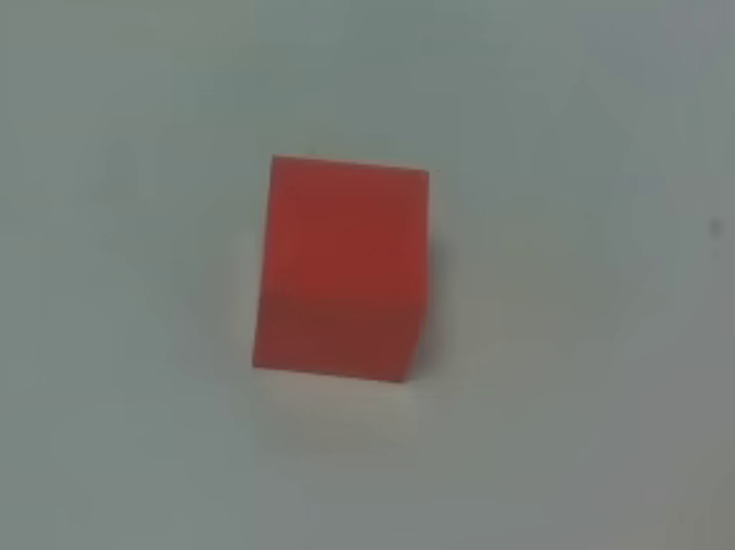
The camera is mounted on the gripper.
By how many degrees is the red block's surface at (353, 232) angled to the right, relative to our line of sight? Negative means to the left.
8
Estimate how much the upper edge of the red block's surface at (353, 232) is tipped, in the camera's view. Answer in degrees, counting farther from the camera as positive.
31
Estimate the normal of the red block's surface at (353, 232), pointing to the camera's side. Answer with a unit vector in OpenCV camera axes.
(0.13, -0.49, -0.86)
